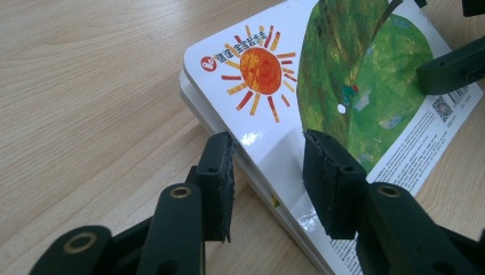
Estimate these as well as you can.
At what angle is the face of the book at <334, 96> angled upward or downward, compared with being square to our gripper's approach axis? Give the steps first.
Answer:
Normal (right, down, forward): [0.40, -0.15, -0.91]
Fingers: [0.00, -0.30, 0.95]
Result: Up by 27°.
